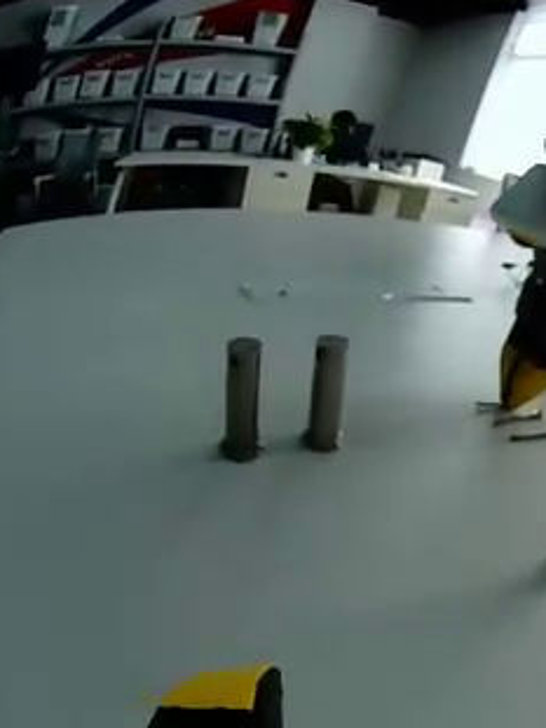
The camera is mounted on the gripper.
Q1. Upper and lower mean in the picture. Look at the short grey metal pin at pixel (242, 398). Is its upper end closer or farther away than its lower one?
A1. closer

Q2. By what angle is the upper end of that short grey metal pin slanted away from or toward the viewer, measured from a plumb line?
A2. 1° away from the viewer

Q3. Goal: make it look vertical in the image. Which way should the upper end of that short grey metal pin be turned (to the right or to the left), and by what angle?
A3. turn it 2° to the left

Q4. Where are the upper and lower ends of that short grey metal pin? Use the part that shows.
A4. (246, 338) and (241, 460)

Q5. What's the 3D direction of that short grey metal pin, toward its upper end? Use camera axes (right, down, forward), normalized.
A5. [0.07, -0.91, -0.41]

